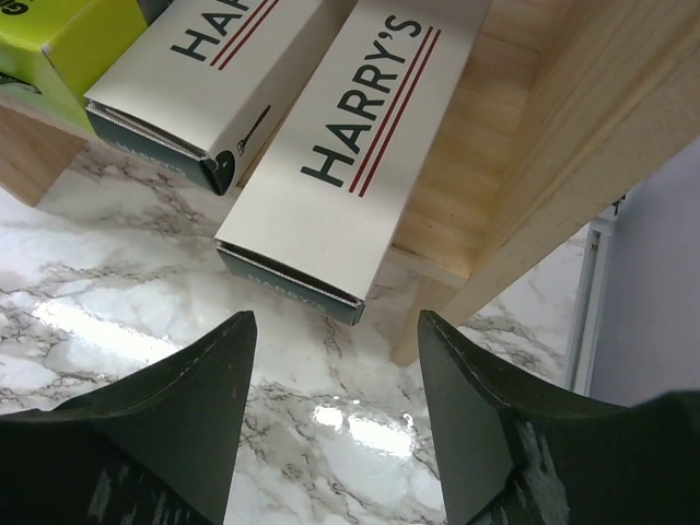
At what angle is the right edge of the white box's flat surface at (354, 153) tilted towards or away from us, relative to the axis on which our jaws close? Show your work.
Normal (right, down, forward): (0.08, -0.38, -0.92)
Line between the fingertips: (1.00, -0.01, -0.01)
Result: Away from us by 5°
